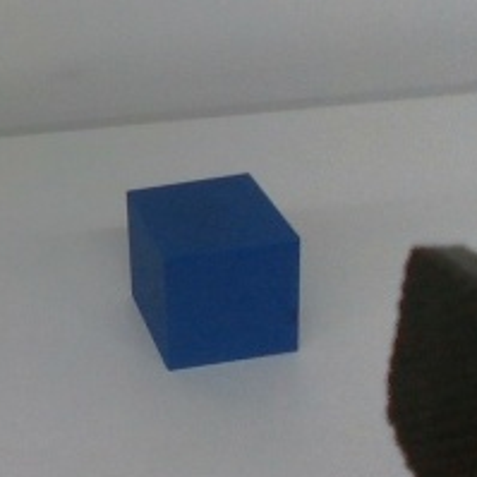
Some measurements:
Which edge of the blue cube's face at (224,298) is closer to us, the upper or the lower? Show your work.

Normal (right, down, forward): [0.30, 0.49, -0.82]
Result: The upper edge

